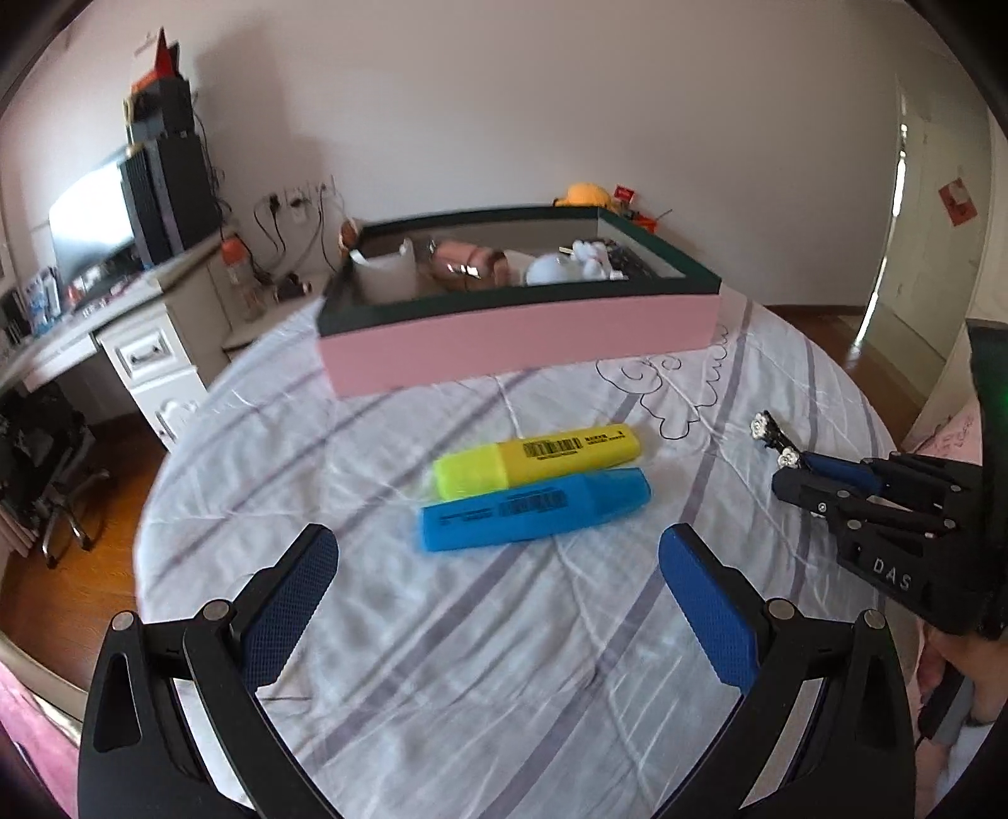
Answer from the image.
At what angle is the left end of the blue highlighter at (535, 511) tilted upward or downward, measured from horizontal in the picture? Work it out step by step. Ends: left (419, 532); right (649, 484)
Result: down by 12°
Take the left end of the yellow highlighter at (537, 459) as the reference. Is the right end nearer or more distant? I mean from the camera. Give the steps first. Ends: right (638, 437); left (435, 480)
Axis, left to right (right, down, forward): [0.95, -0.16, 0.25]
Result: more distant
